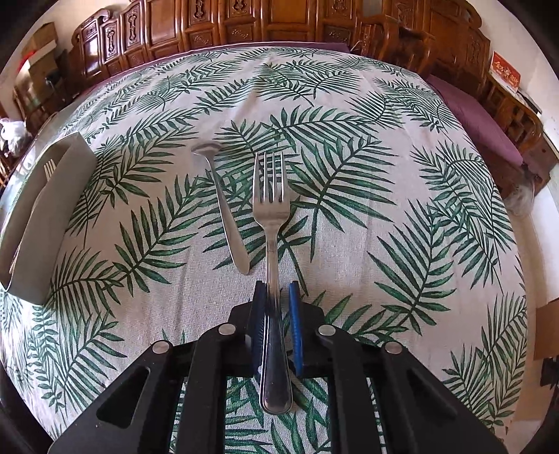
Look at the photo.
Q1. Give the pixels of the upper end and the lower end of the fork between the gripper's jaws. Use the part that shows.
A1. (271, 151) and (276, 414)

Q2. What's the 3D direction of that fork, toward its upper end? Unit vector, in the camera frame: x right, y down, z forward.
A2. (-0.03, -0.86, 0.51)

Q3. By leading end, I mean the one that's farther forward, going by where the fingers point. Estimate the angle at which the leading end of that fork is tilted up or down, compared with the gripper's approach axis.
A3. Up by 47 degrees.

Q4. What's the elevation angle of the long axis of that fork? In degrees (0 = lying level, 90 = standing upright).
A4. 2 degrees.

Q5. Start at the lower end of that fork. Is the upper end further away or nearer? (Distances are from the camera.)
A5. Further away.

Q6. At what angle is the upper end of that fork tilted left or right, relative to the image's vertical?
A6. Left by 1 degree.

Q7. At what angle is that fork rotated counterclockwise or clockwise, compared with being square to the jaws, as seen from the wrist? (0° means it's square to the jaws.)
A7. Counterclockwise by 2 degrees.

